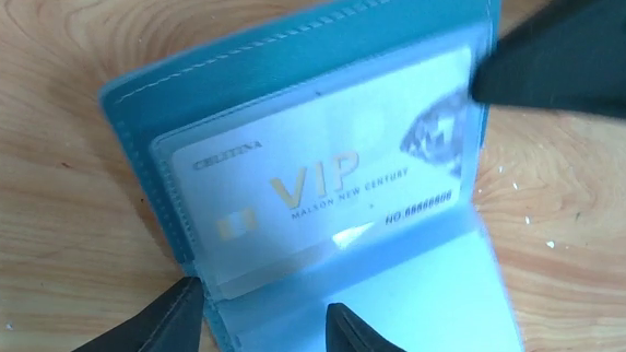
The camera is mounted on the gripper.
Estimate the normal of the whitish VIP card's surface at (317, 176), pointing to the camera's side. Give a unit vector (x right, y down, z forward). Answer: [0.44, 0.44, -0.78]
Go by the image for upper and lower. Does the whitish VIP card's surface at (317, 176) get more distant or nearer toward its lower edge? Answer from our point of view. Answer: more distant
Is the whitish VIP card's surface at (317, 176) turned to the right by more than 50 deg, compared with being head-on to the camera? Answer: no
